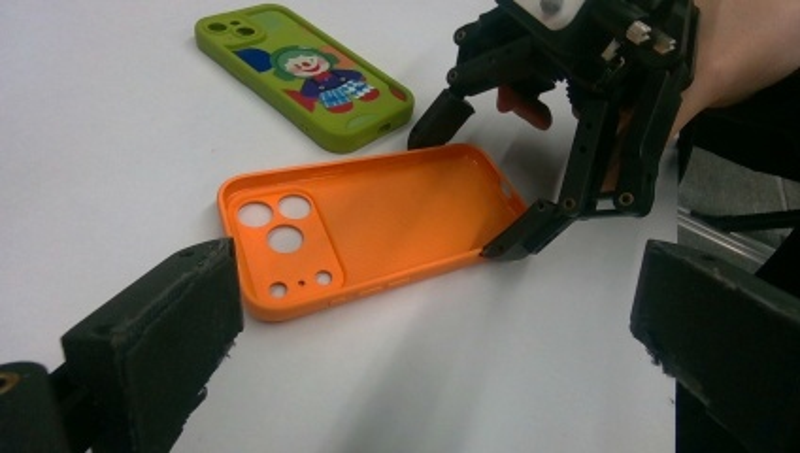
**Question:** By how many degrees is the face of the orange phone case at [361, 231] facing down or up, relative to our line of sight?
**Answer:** 37 degrees up

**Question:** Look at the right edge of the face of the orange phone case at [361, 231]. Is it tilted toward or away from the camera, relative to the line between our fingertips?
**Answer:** away

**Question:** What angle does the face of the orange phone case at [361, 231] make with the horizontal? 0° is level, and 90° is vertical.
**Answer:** 1 degree

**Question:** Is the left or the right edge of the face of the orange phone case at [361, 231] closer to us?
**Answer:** left

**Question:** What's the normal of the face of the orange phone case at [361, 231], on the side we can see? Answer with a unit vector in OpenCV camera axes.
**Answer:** [0.21, -0.61, -0.77]

